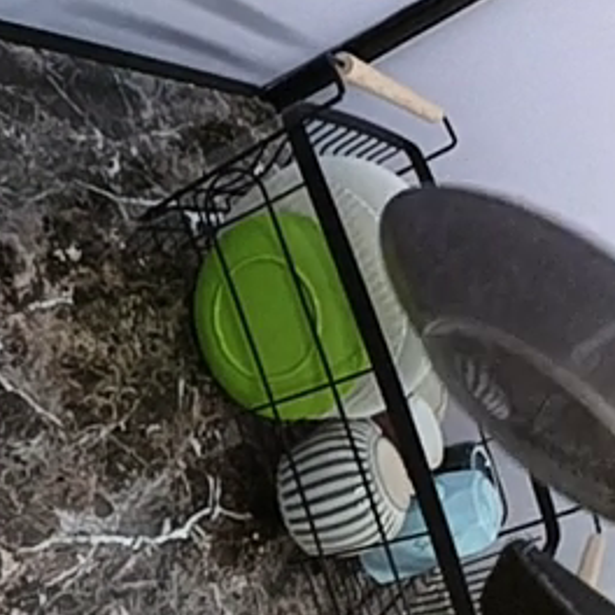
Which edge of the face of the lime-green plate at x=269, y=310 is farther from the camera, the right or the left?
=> Left.
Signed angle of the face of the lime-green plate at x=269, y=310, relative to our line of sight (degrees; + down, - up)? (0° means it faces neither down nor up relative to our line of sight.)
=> 5
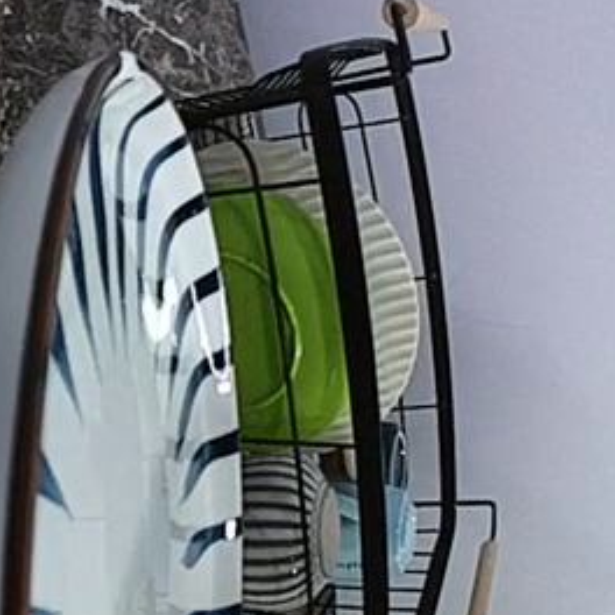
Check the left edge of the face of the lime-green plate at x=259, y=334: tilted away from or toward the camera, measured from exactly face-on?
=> Away.
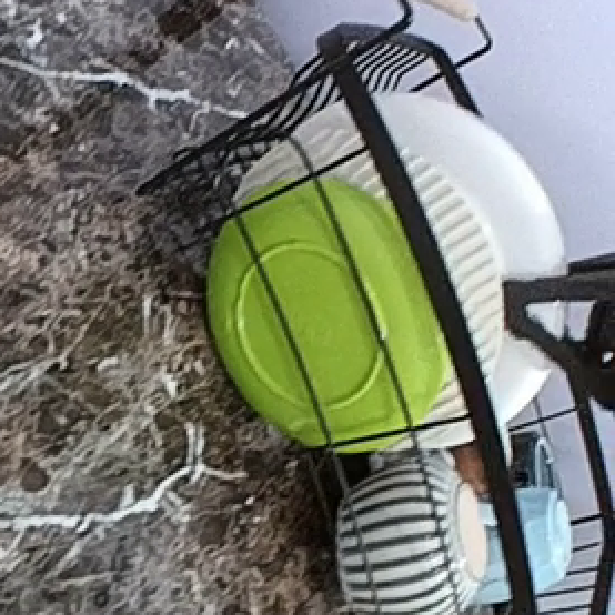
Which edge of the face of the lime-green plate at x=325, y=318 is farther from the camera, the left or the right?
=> Left.
